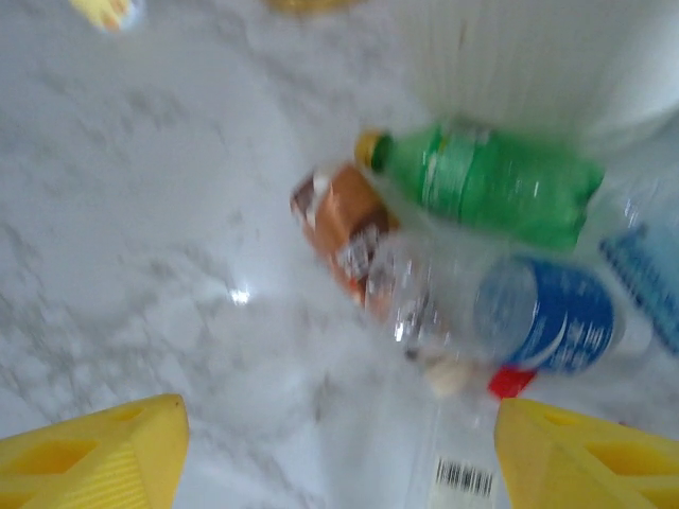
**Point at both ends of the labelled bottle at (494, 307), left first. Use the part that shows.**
(367, 285) and (652, 334)

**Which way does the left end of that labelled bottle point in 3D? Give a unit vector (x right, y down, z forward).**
[-0.98, -0.18, -0.09]

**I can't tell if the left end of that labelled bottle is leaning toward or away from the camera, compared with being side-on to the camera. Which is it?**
toward the camera

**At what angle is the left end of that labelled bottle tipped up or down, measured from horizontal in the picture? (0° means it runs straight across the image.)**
up by 10 deg

